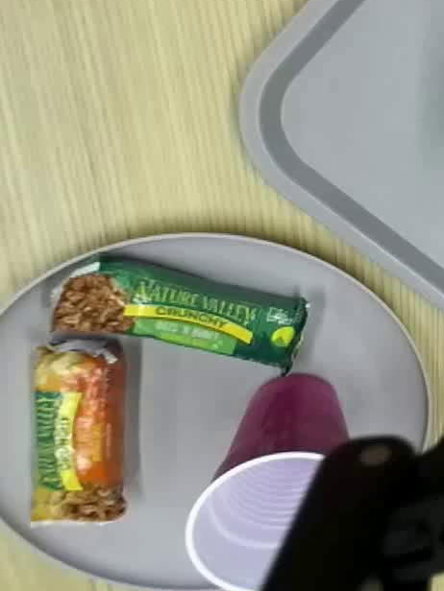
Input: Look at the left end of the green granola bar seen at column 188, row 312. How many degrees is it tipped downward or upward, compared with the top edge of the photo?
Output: 12° up
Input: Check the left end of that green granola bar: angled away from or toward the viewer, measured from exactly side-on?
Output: away
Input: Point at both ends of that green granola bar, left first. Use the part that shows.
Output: column 57, row 284 and column 301, row 335
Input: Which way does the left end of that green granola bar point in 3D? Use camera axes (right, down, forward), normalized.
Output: [-0.96, -0.25, 0.15]
